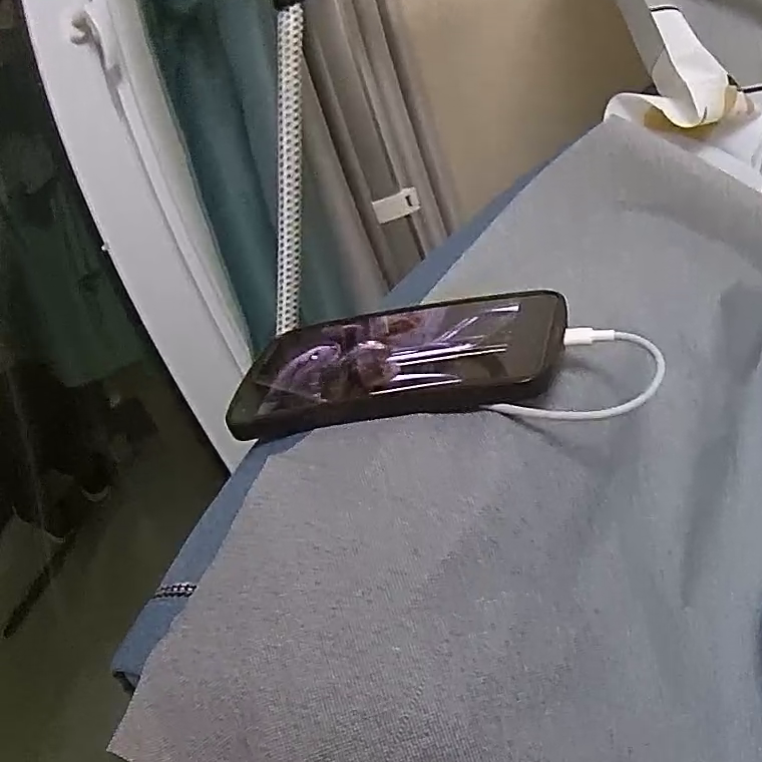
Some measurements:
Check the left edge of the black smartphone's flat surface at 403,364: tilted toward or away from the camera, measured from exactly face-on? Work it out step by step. Normal (right, down, forward): [-0.30, -0.79, -0.53]
Result: Away from the camera.
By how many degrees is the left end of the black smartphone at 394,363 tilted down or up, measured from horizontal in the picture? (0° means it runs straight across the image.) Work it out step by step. Ends: left 223,404; right 568,336
Result: 11 degrees down.
